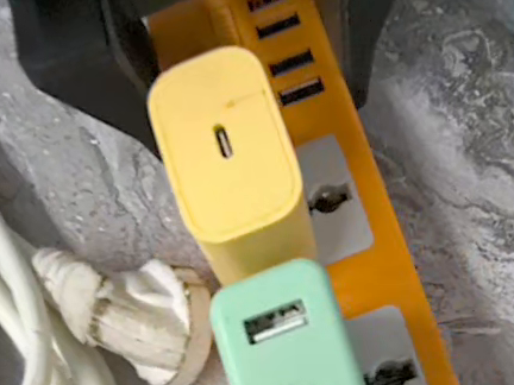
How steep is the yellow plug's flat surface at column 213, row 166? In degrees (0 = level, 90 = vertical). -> 9 degrees.
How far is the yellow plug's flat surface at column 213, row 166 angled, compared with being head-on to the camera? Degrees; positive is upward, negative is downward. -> 22
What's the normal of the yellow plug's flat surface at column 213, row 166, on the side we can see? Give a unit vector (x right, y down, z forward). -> x=-0.16, y=-0.33, z=-0.93
